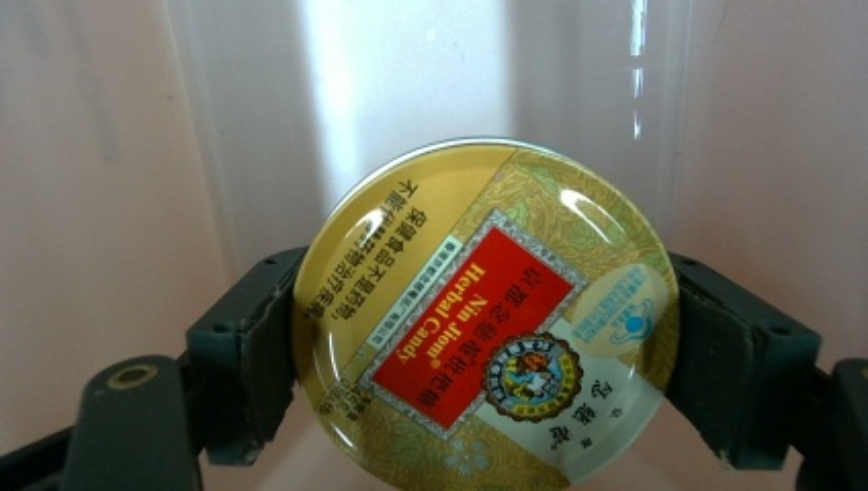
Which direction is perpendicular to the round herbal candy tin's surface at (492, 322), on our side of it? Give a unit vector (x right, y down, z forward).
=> (-0.01, 0.22, -0.98)
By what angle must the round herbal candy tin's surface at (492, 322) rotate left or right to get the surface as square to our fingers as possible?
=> Turn it right by 1 degree
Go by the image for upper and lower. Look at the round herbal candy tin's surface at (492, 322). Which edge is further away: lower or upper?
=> Lower
